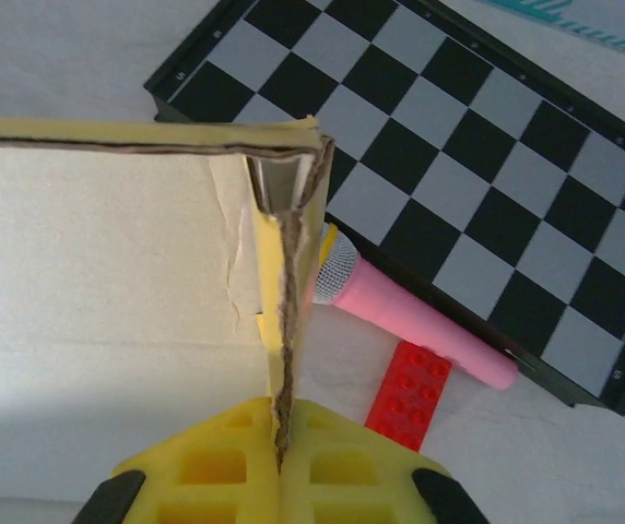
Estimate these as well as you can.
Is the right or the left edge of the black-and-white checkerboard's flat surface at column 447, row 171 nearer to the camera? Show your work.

Normal (right, down, forward): [0.18, -0.20, -0.96]
Result: The left edge.

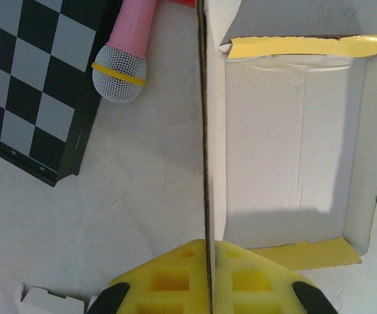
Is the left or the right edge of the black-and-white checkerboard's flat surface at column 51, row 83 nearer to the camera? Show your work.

Normal (right, down, forward): [-0.27, 0.27, -0.92]
Result: The right edge.

